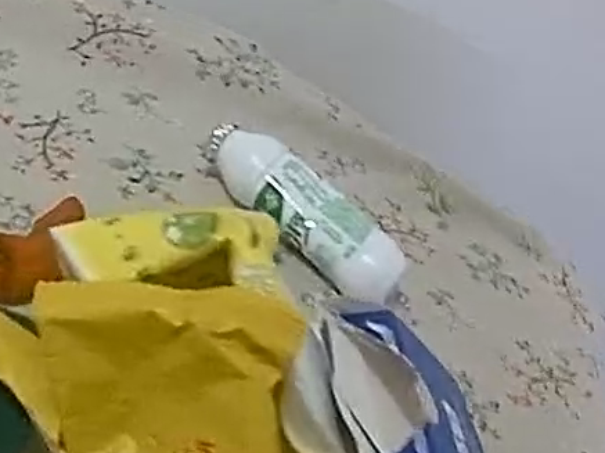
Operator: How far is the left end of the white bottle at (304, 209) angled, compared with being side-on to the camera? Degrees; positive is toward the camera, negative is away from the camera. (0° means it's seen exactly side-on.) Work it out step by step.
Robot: Ends: left (211, 134); right (394, 288)
Axis, right to left (right, down, forward): (-0.78, -0.62, 0.12)
Result: -8
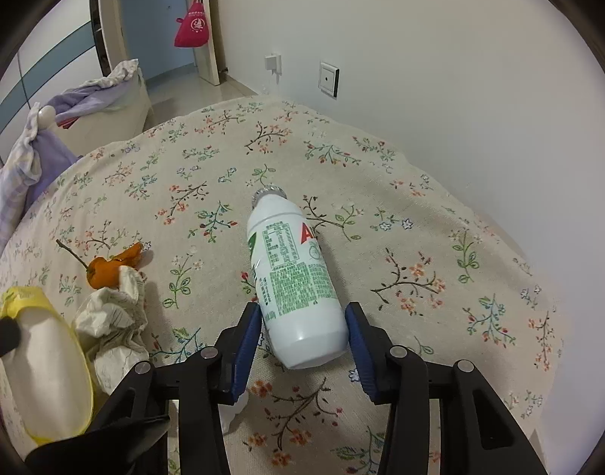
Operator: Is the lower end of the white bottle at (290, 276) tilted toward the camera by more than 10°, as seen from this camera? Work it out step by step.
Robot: Ends: lower (318, 366); upper (264, 185)
Axis, upper to lower (right, down, forward): (0.27, 0.76, -0.58)
Result: Yes.
